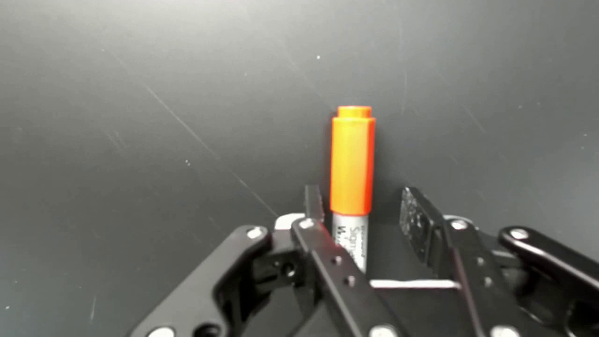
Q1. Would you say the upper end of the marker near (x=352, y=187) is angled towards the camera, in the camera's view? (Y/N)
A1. Y

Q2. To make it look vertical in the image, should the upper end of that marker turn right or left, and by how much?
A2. 0 degrees

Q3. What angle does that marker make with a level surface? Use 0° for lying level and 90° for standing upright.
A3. 2 degrees

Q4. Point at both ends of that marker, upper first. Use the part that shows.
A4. (x=352, y=106) and (x=351, y=271)

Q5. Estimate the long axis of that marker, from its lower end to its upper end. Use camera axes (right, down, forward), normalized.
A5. [-0.02, -0.98, -0.18]

